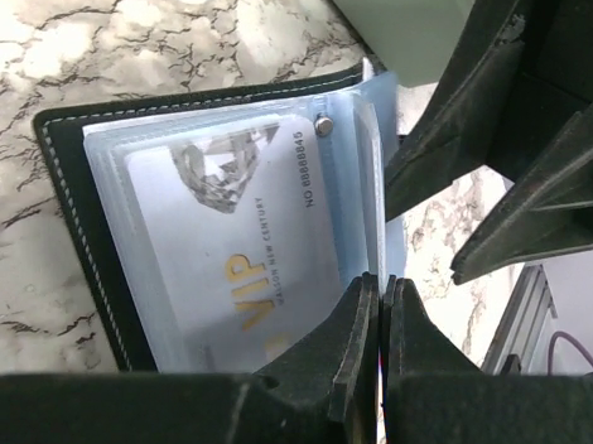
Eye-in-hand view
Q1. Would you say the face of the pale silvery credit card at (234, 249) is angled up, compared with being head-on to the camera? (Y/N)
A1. N

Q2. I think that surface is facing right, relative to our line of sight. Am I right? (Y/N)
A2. Y

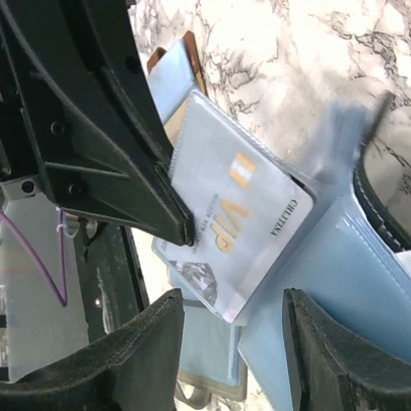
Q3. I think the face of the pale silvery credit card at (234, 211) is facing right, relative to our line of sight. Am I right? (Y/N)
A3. N

